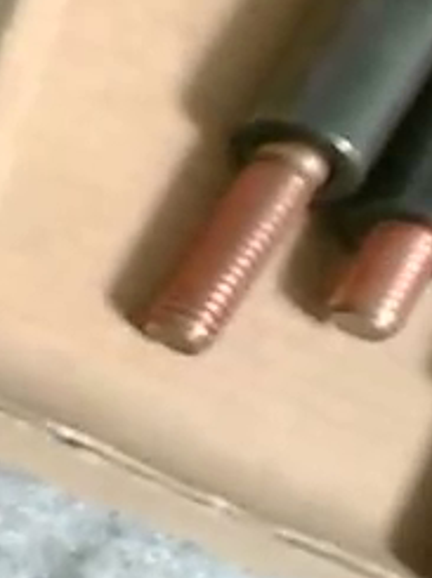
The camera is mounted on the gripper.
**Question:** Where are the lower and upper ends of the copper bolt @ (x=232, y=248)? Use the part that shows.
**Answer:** (x=167, y=347) and (x=300, y=142)

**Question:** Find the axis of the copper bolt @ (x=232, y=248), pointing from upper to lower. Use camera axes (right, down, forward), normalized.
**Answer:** [-0.46, 0.80, -0.37]

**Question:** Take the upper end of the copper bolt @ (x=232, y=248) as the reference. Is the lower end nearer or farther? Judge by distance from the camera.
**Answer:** nearer

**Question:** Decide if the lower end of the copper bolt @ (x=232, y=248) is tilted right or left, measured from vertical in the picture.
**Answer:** left

